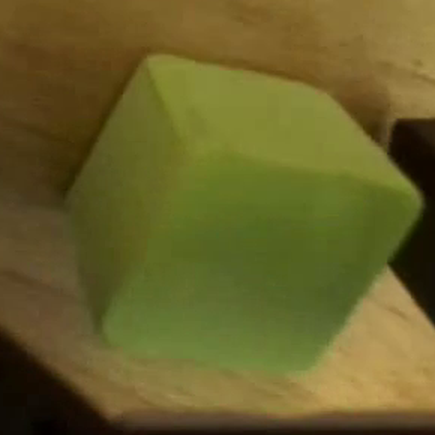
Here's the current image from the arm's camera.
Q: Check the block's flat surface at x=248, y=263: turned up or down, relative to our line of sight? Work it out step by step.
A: Normal (right, down, forward): x=0.23, y=0.53, z=-0.82
Result: down
